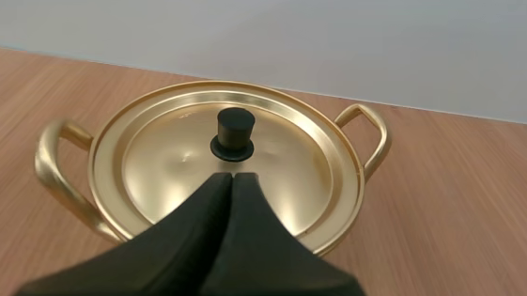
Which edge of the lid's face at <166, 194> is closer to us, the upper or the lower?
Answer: The lower edge.
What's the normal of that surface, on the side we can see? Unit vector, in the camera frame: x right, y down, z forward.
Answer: (0.17, -0.77, -0.61)
